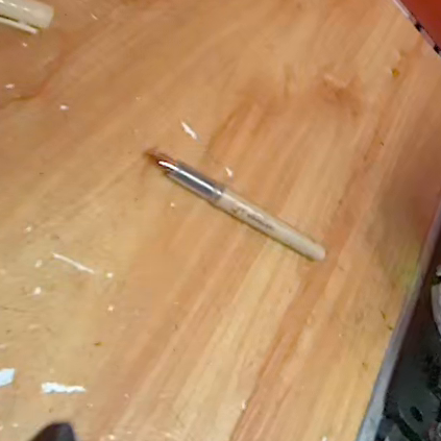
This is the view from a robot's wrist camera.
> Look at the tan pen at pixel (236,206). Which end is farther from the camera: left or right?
Right
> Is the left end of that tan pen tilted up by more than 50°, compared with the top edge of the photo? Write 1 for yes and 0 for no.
0
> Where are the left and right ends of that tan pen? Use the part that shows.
(146,154) and (324,257)
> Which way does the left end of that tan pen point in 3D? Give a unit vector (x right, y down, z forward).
[-0.81, -0.43, -0.40]
